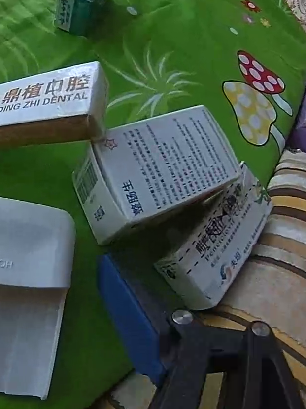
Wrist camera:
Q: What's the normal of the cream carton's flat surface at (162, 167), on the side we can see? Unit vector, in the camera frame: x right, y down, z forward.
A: x=0.43, y=-0.31, z=-0.85
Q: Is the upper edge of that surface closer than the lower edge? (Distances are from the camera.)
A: nope
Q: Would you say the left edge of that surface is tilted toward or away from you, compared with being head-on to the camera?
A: toward
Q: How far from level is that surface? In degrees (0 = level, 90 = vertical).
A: 1°
